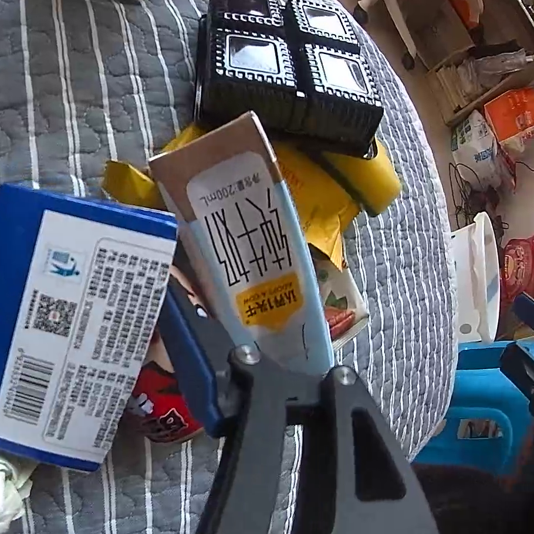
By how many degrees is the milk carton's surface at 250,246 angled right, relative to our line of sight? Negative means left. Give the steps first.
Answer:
Normal (right, down, forward): x=0.10, y=0.26, z=-0.96
Result: 3
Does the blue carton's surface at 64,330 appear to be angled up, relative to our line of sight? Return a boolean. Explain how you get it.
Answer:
Normal (right, down, forward): x=0.42, y=0.11, z=-0.90
Result: false
